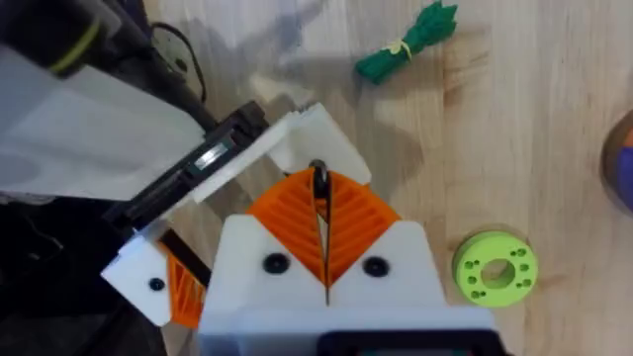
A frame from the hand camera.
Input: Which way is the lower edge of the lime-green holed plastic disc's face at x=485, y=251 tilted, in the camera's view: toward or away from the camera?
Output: away from the camera
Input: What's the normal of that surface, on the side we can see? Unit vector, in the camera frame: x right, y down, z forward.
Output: (-0.04, 0.26, -0.96)
